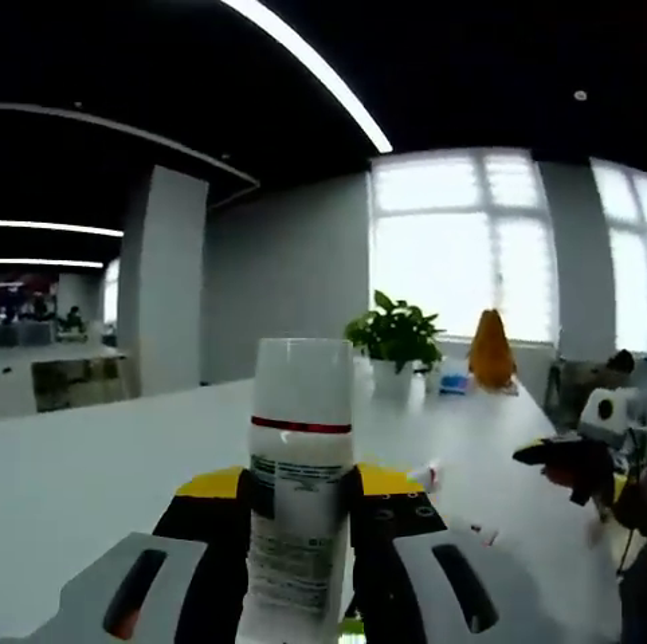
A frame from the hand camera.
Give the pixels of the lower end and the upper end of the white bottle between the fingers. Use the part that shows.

(293,611) and (305,339)

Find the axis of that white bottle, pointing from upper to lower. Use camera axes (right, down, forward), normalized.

x=-0.01, y=0.97, z=-0.24

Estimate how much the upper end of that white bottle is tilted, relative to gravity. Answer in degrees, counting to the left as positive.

0

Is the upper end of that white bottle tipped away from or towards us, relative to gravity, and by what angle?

away from us by 14 deg

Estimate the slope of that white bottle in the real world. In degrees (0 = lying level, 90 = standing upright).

76 deg

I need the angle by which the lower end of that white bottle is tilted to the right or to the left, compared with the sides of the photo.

to the left by 3 deg

